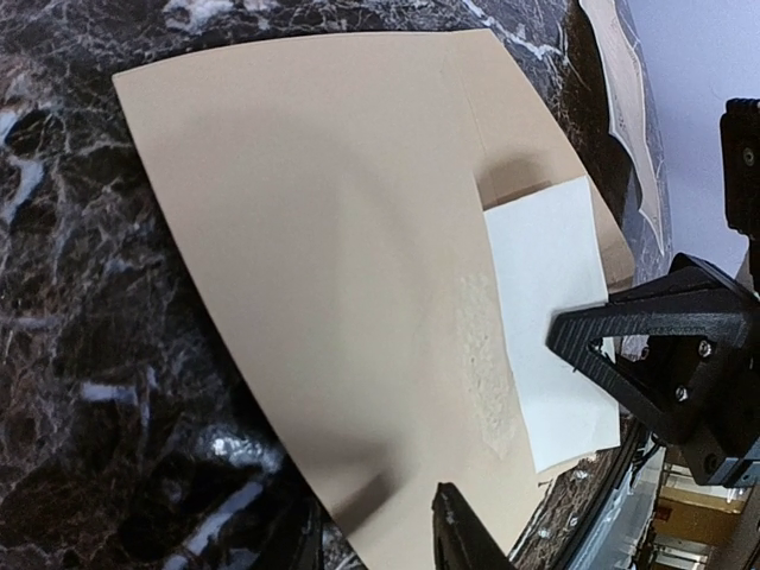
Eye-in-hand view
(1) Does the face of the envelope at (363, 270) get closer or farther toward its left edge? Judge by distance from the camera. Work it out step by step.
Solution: Normal (right, down, forward): (0.65, 0.02, -0.76)
Result: closer
